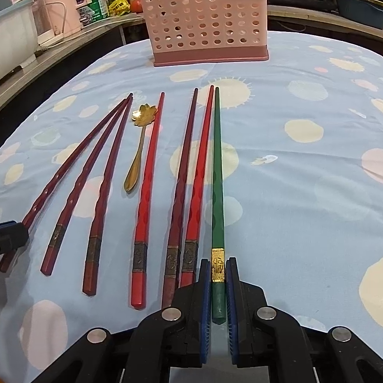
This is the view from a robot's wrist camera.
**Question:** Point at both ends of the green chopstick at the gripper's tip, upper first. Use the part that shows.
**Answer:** [217, 87] and [219, 324]

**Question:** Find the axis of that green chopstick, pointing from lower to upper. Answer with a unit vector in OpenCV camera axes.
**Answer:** [0.06, -0.74, 0.67]

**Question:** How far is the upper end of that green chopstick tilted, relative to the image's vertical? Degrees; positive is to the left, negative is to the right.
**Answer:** 1

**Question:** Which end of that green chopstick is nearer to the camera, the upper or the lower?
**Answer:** the lower end

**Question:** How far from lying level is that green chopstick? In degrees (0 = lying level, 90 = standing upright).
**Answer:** 3 degrees

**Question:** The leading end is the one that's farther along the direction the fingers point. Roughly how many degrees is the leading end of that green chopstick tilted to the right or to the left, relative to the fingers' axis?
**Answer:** 1 degree to the left

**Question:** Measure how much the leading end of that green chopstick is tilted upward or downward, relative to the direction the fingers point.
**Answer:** 36 degrees upward

